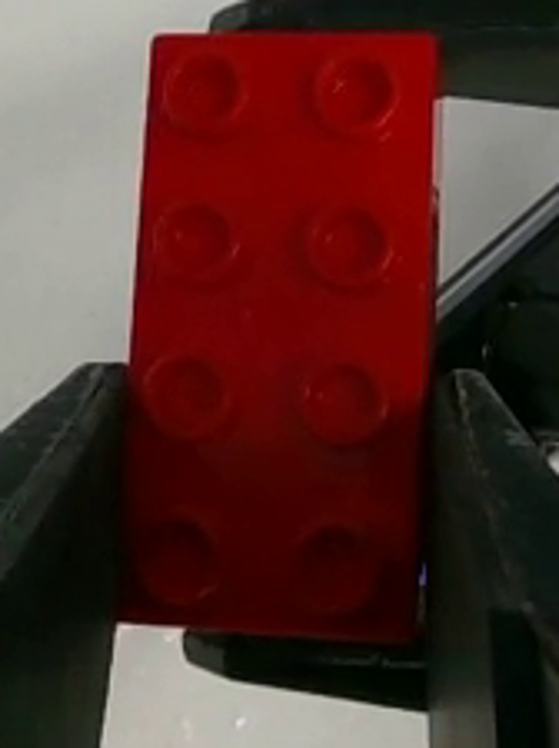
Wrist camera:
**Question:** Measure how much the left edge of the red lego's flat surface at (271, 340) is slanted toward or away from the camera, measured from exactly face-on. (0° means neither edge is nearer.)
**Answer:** Away by 5 deg

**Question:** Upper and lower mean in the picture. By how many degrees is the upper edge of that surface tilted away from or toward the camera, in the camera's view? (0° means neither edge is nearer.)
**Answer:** Away by 2 deg

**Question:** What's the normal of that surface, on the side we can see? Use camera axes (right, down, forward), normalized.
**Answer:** (-0.09, -0.01, -1.00)

